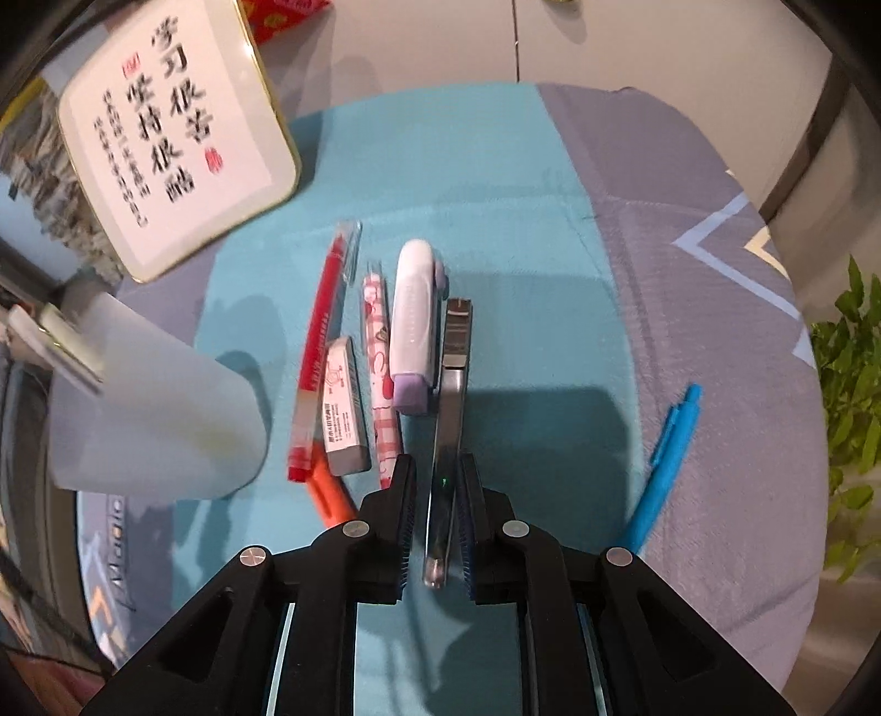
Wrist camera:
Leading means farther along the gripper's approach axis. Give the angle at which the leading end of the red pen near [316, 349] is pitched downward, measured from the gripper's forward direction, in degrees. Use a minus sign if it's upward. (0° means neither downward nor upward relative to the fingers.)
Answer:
-52
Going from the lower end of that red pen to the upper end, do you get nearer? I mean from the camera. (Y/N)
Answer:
N
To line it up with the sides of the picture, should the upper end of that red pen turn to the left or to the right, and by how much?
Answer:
turn it 12 degrees to the left
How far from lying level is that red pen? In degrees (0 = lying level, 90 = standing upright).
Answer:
5 degrees
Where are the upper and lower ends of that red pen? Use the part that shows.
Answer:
[350, 220] and [295, 481]
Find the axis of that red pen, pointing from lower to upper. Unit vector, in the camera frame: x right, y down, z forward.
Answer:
x=0.04, y=-0.90, z=0.44
